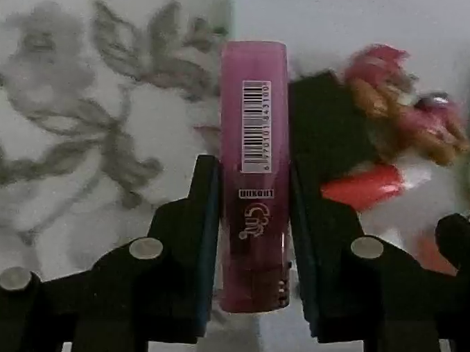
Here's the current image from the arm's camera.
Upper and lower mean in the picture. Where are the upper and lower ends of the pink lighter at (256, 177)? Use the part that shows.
(257, 41) and (255, 312)
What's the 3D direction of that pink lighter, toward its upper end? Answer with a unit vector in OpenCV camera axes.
x=0.01, y=-1.00, z=-0.05
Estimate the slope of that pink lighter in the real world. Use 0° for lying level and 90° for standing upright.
11°
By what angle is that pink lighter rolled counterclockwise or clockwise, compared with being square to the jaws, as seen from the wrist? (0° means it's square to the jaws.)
0°
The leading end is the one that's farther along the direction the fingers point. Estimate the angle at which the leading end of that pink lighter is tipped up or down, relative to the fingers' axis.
62° up
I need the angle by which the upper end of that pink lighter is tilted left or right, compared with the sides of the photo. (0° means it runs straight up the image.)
0°
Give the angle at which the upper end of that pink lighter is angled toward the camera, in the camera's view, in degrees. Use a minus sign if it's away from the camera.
4
